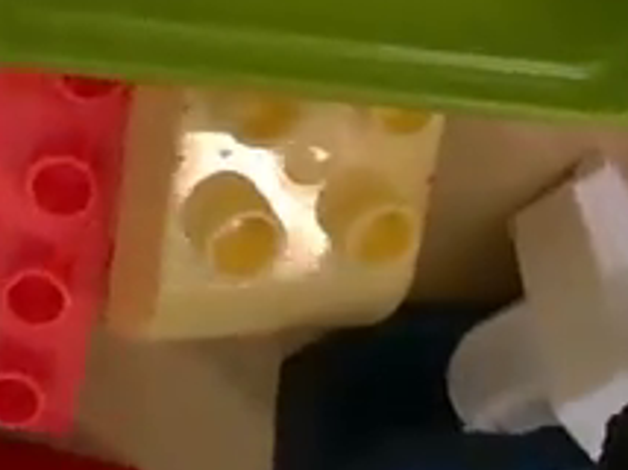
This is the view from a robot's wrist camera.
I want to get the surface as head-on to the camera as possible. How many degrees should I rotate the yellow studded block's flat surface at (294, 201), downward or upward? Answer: Turn it upward by 24 degrees
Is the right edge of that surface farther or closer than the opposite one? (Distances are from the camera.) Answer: Farther
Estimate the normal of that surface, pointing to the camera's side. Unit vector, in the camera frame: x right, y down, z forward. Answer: [0.24, 0.42, -0.88]
